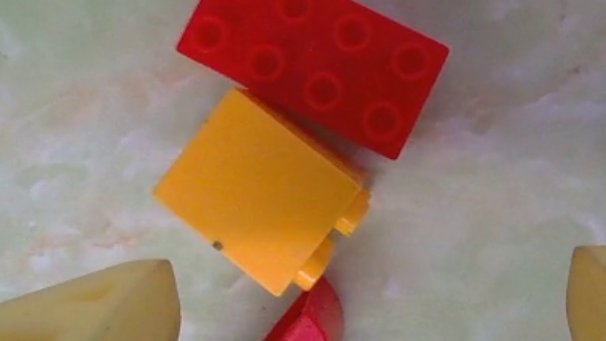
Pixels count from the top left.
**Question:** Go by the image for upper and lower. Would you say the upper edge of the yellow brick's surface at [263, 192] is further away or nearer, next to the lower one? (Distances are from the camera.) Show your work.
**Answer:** Normal (right, down, forward): (-0.14, 0.12, -0.98)
Result: nearer

